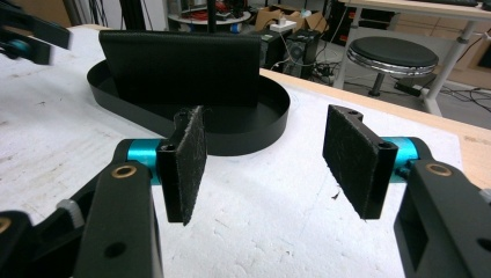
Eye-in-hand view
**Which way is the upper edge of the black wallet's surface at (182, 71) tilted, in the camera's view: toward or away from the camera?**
Toward the camera

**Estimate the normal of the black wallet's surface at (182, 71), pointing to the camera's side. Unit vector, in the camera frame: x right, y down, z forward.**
x=-0.02, y=0.68, z=-0.73

